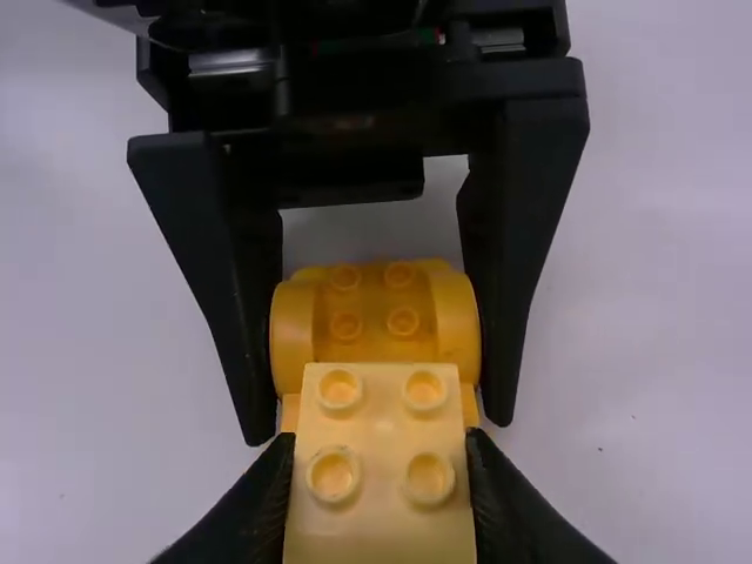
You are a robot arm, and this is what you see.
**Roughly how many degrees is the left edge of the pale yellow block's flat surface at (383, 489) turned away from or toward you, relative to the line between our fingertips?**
1° toward

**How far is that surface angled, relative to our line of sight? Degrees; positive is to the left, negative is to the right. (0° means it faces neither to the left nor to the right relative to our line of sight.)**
-1

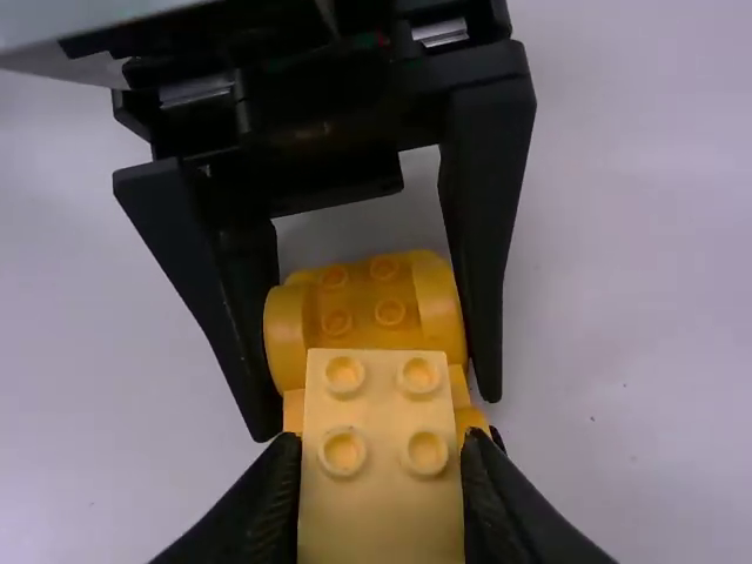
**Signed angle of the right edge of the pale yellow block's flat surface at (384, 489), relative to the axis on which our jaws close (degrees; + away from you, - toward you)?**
3

